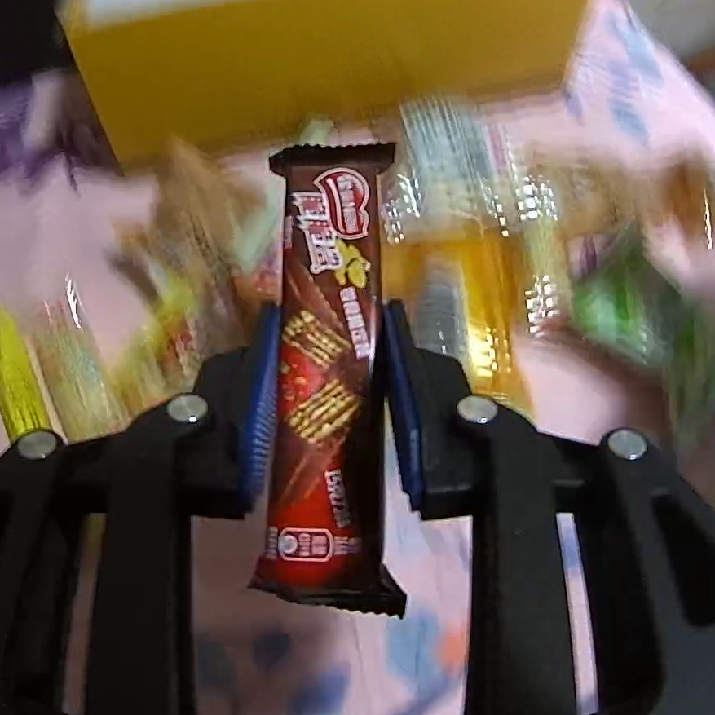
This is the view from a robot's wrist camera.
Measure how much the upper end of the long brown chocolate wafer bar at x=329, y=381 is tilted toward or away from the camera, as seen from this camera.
Away from the camera by 20°.
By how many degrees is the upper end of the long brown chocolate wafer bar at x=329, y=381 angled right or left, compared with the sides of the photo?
Right by 2°.
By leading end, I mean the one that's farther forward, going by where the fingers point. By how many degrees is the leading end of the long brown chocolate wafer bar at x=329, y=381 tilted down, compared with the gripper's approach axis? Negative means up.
-37
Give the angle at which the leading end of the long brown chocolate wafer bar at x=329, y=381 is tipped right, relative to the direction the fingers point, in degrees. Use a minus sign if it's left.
3
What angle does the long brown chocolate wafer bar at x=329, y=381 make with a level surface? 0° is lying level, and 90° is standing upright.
3°.
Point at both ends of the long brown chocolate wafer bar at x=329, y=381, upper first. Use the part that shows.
x=337, y=142 and x=320, y=615
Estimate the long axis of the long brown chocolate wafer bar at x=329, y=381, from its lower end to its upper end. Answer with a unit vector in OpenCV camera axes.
[0.01, -0.95, 0.32]
